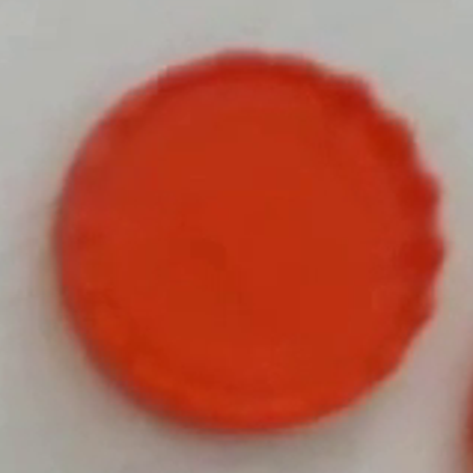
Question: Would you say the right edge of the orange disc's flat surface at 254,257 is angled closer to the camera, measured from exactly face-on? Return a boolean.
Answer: false

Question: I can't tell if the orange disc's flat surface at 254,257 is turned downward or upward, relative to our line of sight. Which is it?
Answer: up

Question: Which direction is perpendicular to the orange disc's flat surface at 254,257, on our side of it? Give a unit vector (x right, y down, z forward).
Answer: x=0.29, y=-0.17, z=-0.94

